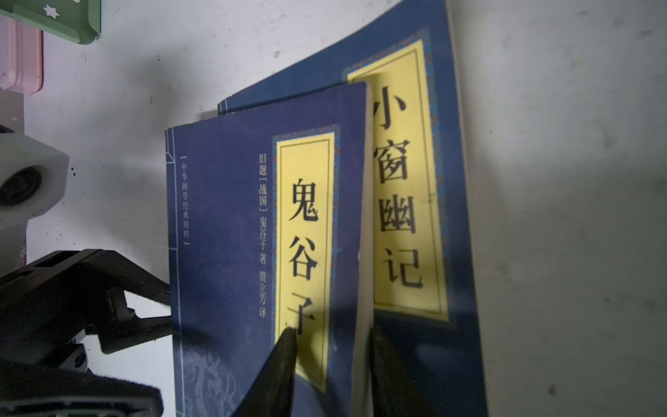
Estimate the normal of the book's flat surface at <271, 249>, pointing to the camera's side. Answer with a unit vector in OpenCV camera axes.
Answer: [-0.50, 0.02, -0.87]
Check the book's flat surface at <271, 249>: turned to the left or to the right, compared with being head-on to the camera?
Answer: Left
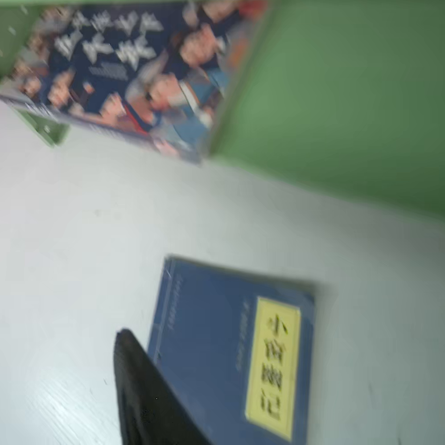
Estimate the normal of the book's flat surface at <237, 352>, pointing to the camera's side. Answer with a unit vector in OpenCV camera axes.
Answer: [-0.10, -0.27, -0.96]
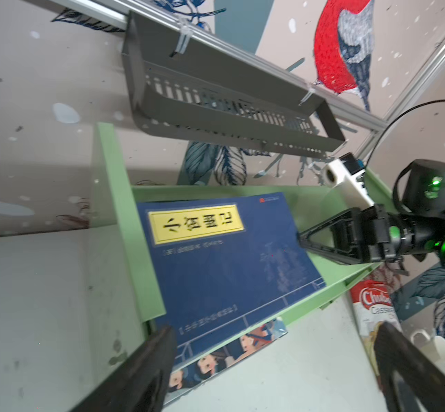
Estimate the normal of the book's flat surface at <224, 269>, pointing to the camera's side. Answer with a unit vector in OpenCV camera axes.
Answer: [0.40, -0.59, -0.70]
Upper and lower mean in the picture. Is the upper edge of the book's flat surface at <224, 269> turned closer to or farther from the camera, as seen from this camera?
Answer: Farther
